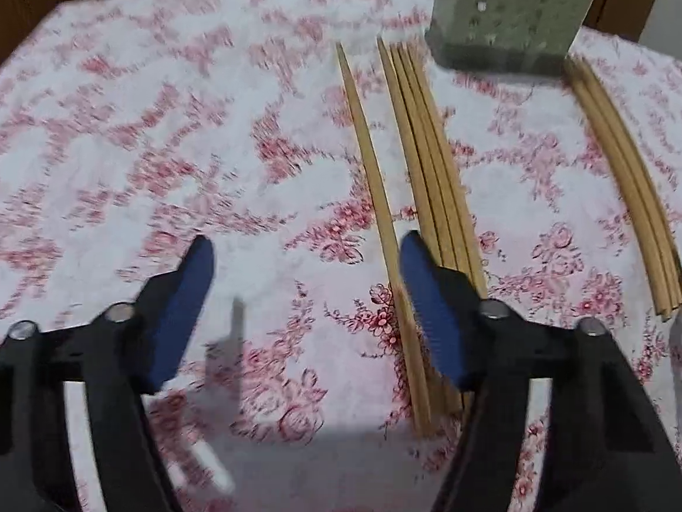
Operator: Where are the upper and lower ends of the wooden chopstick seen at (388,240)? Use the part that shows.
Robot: (337,43) and (425,436)
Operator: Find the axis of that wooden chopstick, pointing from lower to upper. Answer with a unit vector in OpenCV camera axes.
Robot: [-0.14, -0.91, 0.40]
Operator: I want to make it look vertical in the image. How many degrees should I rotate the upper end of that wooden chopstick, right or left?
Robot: turn it right by 13 deg
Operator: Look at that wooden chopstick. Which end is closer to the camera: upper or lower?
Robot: lower
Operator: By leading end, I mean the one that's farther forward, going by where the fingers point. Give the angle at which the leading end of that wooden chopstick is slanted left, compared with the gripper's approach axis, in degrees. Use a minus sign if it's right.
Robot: 6
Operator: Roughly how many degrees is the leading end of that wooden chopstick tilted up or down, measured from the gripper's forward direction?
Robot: up by 33 deg
